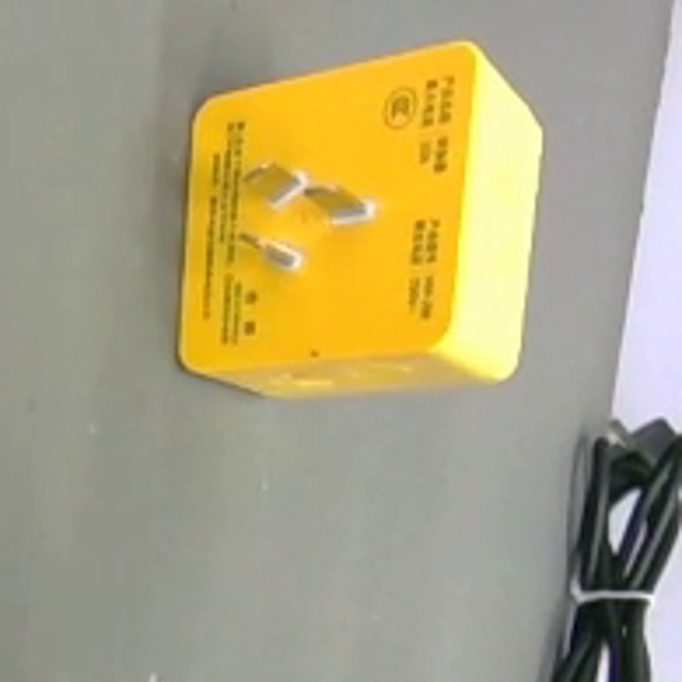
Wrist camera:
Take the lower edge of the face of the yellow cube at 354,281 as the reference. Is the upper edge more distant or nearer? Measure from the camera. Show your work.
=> Normal (right, down, forward): x=-0.26, y=-0.15, z=-0.95
Result: more distant
